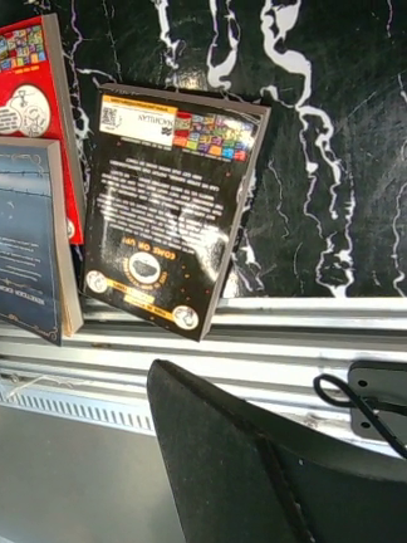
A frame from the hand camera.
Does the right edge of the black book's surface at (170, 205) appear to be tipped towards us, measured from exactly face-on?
Yes
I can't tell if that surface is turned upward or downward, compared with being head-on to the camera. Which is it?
Down
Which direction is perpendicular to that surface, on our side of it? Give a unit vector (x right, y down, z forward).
(-0.36, 0.40, -0.84)
